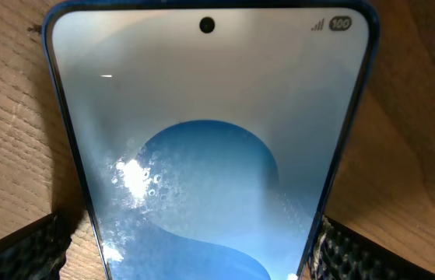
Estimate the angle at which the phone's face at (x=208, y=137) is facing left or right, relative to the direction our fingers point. 0 deg
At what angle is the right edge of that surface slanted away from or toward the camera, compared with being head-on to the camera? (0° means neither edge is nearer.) 4 deg away
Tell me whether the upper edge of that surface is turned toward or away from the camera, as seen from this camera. toward
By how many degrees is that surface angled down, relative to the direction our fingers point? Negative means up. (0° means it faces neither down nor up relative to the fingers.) 1
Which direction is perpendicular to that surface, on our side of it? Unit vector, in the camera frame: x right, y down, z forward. [0.09, 0.45, -0.89]
